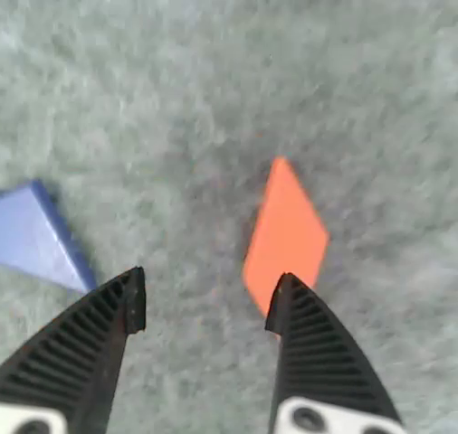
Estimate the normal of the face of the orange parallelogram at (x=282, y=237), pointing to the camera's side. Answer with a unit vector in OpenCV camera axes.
(0.47, 0.10, -0.88)
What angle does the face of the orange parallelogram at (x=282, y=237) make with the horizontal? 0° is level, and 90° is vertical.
19 deg
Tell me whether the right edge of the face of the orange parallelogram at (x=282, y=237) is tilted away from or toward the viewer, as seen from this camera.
away from the viewer
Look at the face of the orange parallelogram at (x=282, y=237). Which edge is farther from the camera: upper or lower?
the lower edge
